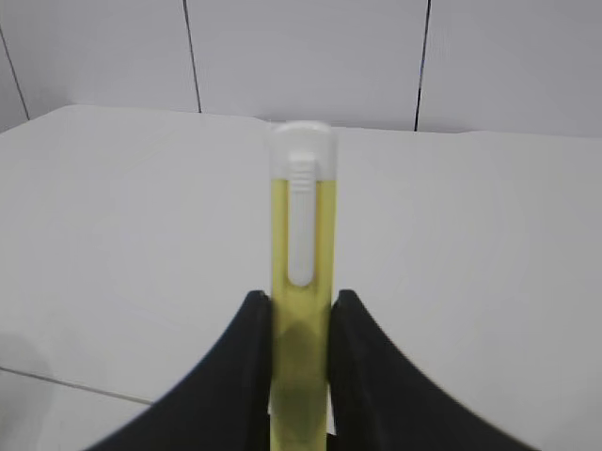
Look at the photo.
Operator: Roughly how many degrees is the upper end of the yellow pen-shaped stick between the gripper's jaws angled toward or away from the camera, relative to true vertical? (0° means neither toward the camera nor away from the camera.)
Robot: 22 degrees away
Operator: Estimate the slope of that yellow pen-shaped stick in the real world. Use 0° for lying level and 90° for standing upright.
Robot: 68 degrees
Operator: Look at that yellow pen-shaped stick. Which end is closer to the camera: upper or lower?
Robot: upper
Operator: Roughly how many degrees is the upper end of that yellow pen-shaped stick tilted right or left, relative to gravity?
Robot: 4 degrees right
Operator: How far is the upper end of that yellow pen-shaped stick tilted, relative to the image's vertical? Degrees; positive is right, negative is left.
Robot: 2
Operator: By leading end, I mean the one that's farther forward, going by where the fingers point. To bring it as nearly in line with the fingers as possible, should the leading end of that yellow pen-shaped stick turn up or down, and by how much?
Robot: turn it 72 degrees down
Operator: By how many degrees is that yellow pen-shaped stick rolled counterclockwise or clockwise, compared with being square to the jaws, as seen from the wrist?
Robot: 2 degrees clockwise
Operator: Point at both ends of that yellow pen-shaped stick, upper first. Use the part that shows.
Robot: (x=306, y=122) and (x=296, y=450)
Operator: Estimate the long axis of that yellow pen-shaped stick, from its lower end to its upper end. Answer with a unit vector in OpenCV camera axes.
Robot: x=0.03, y=-0.99, z=-0.15
